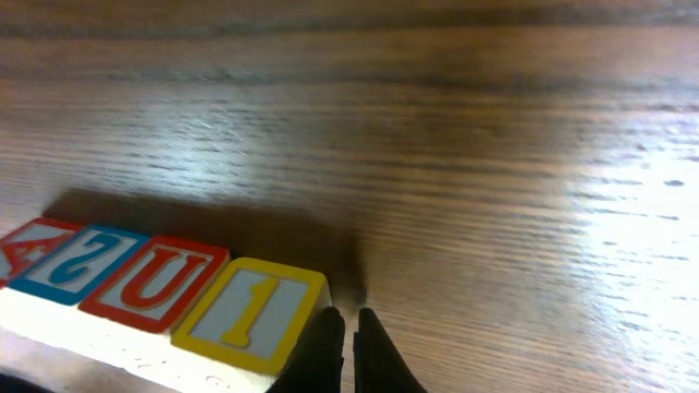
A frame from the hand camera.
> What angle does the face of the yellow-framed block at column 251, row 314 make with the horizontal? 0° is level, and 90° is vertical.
87°
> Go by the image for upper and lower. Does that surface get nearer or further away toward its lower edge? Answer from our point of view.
nearer
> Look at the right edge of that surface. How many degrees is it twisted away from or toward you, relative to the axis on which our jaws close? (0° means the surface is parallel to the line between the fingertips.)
toward by 4°
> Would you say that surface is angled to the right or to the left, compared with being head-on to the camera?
left
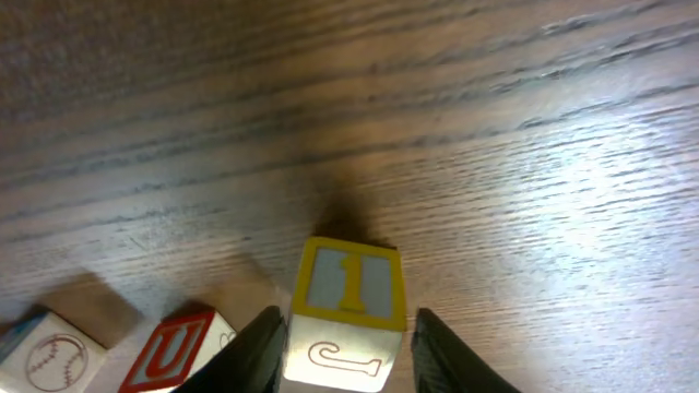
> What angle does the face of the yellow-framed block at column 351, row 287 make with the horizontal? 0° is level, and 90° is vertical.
83°
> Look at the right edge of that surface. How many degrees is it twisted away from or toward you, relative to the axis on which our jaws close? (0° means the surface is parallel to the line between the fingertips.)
away by 7°
